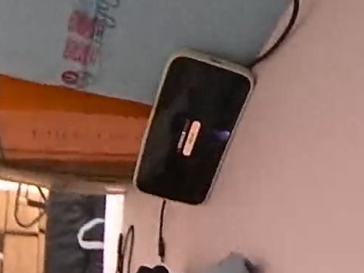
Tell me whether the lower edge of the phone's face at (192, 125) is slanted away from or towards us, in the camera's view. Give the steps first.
Normal (right, down, forward): x=-0.10, y=0.61, z=-0.78
Result: Away from us
